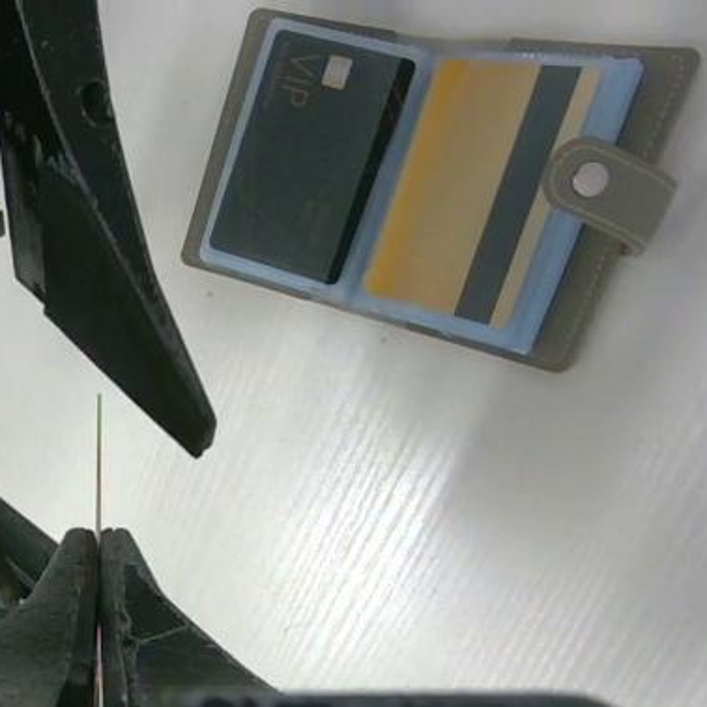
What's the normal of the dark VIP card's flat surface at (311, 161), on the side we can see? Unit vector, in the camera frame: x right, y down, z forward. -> (-0.03, 0.02, -1.00)
